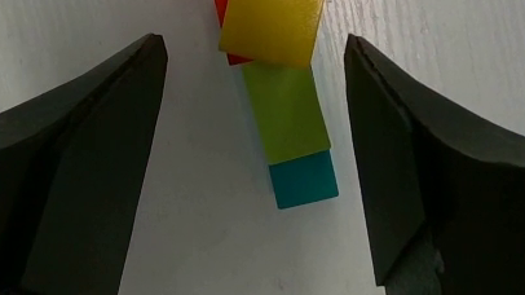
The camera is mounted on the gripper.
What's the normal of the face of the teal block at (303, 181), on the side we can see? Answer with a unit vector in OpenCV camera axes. [0.04, 0.39, -0.92]
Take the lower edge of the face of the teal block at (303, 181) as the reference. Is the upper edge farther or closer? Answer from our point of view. closer
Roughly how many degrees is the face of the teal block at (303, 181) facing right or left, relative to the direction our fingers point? right by 5 degrees
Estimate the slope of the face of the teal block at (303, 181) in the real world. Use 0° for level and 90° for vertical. 5 degrees
